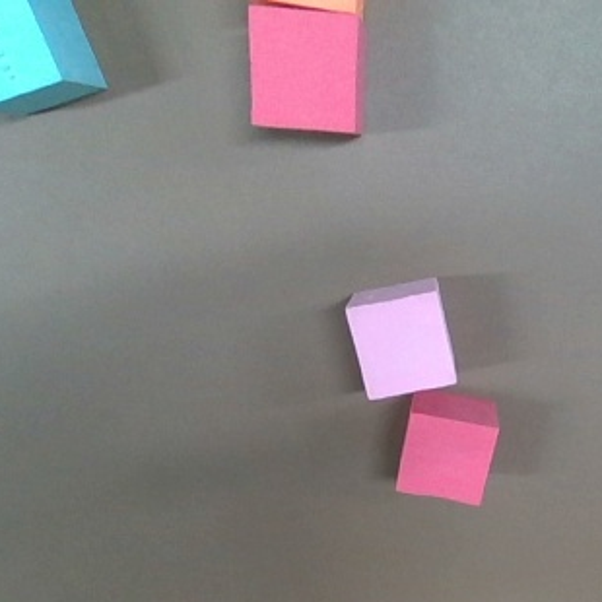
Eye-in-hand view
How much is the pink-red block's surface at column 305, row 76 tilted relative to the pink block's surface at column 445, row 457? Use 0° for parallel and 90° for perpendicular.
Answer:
1°
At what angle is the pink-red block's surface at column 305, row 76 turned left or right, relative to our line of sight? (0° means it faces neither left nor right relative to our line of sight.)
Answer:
10° left
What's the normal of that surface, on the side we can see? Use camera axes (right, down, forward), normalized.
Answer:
(-0.18, 0.20, -0.96)
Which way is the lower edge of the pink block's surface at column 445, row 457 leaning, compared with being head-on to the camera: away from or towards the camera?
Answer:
Away from the camera
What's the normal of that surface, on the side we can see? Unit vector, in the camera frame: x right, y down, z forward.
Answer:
(-0.20, 0.19, -0.96)
